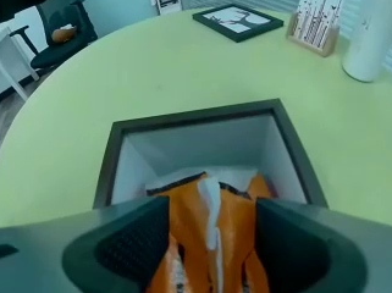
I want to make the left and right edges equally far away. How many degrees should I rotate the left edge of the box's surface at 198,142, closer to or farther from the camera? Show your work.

Normal (right, down, forward): (0.03, 0.69, -0.72)
Result: turn it 3° farther from the camera

